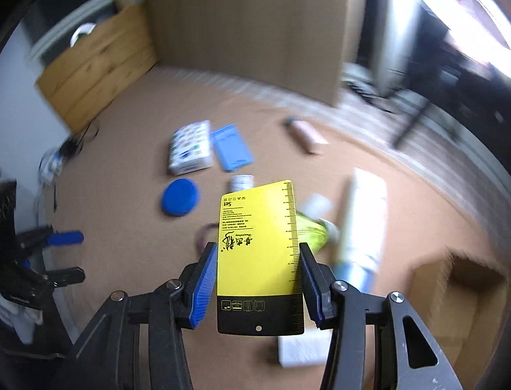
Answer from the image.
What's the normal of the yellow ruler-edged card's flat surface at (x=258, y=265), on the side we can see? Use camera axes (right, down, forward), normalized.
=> x=-0.19, y=-0.49, z=-0.85
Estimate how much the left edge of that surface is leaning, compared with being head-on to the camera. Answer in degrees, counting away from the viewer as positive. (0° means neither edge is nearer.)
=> 10
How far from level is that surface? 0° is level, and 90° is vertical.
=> 4 degrees.
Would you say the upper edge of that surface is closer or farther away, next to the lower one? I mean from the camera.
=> Farther away.
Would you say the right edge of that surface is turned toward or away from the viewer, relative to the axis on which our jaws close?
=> Toward.
